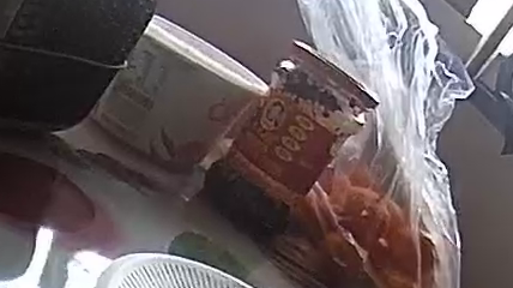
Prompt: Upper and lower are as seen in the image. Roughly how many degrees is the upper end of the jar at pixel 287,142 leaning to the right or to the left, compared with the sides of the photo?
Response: Right by 36°.

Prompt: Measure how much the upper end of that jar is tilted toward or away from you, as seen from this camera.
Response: Toward by 9°.

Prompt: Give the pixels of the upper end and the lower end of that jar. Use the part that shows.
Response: 341,68 and 232,217

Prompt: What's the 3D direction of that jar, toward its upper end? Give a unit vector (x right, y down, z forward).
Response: [0.57, -0.80, -0.17]

